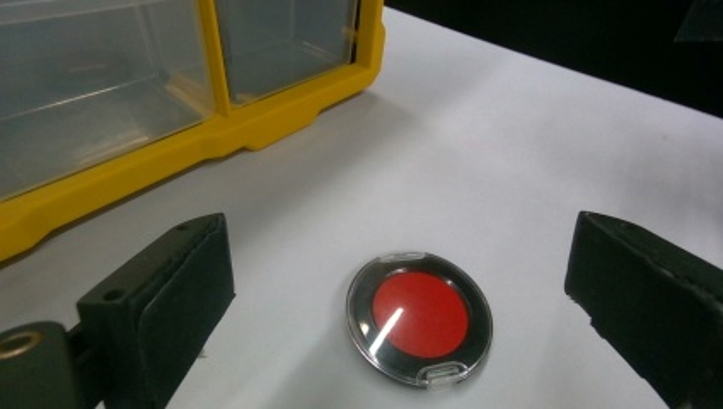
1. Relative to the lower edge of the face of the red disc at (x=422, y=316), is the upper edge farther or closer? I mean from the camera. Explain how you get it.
Normal (right, down, forward): x=0.13, y=-0.71, z=-0.70
Result: Farther.
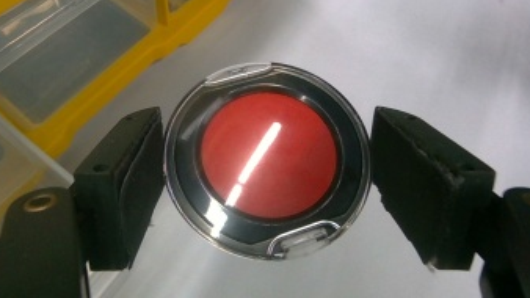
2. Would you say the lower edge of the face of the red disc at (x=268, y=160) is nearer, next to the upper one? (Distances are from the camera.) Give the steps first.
Normal (right, down, forward): x=0.11, y=-0.32, z=-0.94
Result: Yes.
